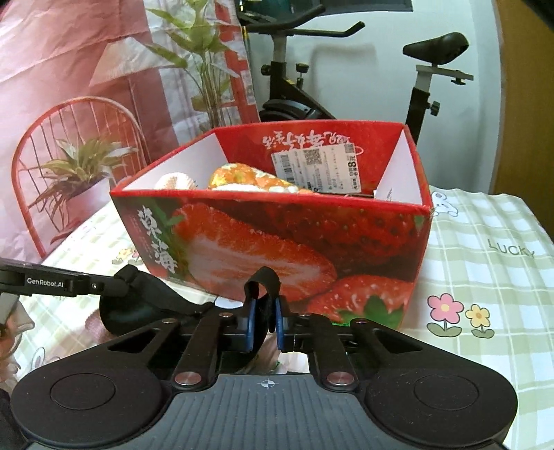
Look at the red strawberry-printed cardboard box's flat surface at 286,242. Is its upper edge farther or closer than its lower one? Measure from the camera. closer
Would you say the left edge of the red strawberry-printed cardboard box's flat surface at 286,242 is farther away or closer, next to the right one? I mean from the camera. farther away
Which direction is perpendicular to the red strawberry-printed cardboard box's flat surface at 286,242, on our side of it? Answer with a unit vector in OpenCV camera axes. [-0.37, 0.56, -0.74]
